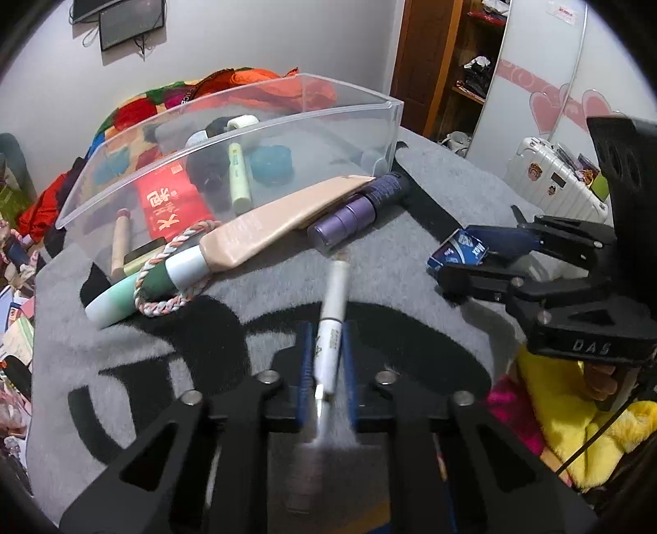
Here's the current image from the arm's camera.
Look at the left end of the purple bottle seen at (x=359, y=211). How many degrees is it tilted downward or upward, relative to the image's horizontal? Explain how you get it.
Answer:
Ends: left (x=313, y=246); right (x=404, y=176)
Result: 38° down
